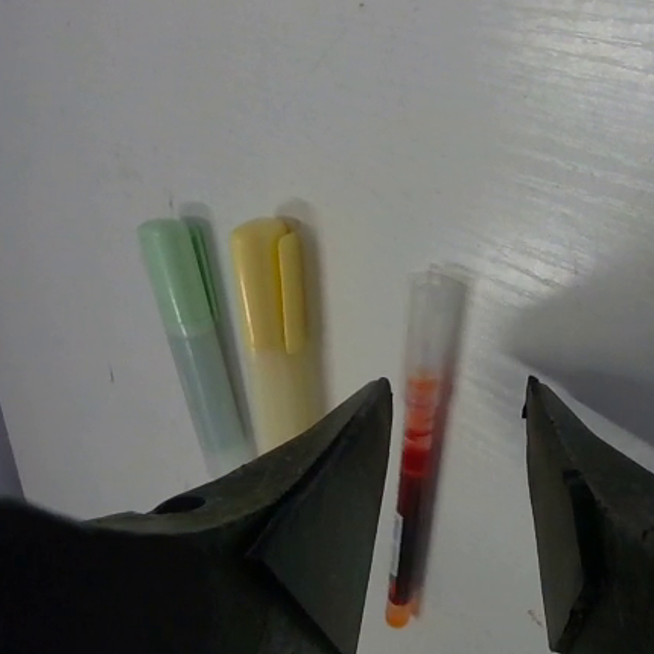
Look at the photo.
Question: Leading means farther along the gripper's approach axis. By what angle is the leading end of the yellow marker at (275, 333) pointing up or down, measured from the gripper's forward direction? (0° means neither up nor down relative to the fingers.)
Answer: 69° up

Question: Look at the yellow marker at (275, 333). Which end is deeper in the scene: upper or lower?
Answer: lower

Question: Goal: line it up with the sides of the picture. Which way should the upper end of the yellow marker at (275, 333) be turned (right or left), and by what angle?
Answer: turn it 6° right

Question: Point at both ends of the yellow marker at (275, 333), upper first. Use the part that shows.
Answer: (262, 218) and (287, 448)

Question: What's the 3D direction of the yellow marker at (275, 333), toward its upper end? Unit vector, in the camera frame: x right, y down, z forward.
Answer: x=-0.05, y=-0.87, z=-0.49

